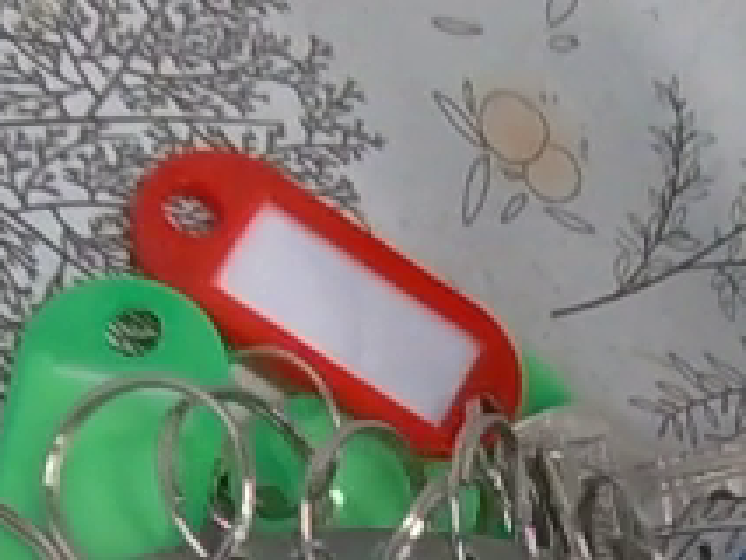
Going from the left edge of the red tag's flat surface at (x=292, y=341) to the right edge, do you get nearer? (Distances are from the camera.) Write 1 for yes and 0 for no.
0

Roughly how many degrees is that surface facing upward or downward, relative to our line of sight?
up by 27 deg

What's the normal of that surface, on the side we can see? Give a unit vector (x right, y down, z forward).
x=0.29, y=-0.48, z=-0.83

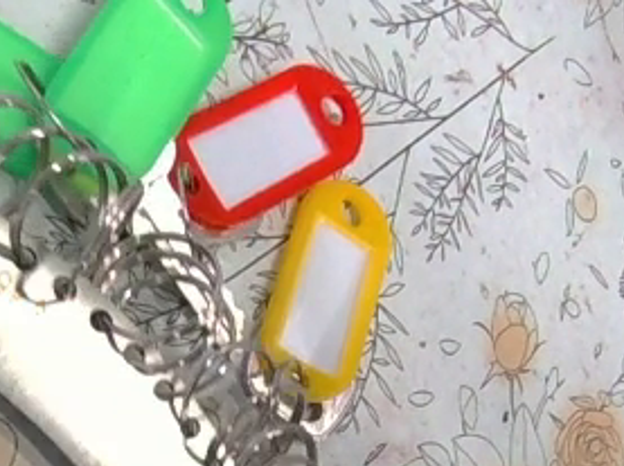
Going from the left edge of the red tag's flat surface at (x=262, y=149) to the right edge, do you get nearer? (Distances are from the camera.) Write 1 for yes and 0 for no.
0

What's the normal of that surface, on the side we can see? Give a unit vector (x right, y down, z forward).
x=0.58, y=-0.31, z=-0.75

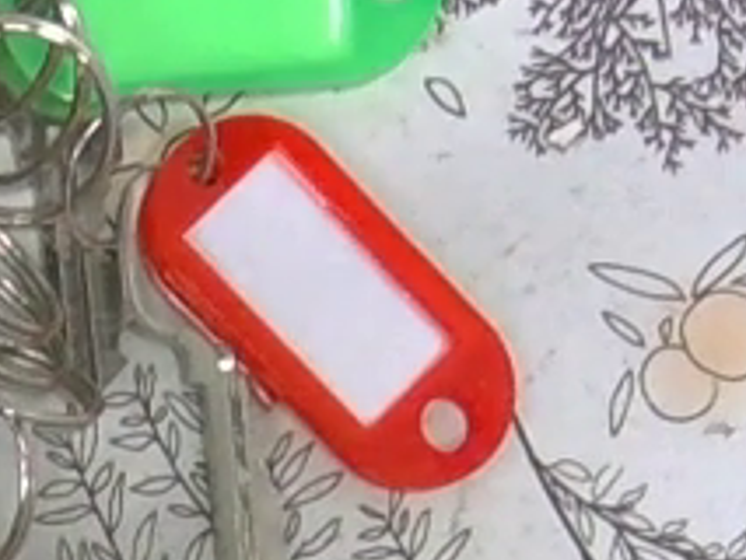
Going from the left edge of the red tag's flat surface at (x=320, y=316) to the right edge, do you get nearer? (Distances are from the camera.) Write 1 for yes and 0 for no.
0

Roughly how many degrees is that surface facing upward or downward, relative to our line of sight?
up by 21 deg

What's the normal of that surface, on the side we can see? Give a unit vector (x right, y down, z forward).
x=0.44, y=-0.34, z=-0.83

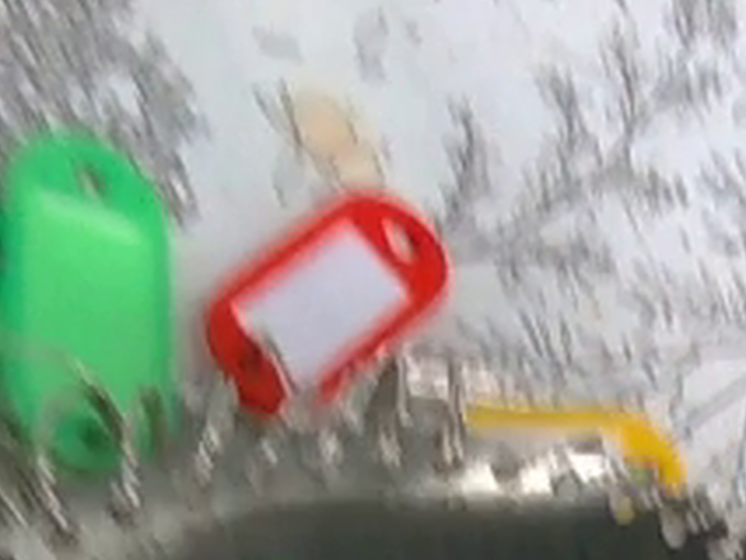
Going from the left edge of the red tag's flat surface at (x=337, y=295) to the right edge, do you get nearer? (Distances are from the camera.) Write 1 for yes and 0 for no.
0

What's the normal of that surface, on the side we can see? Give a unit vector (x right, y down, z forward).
x=0.45, y=-0.41, z=-0.79

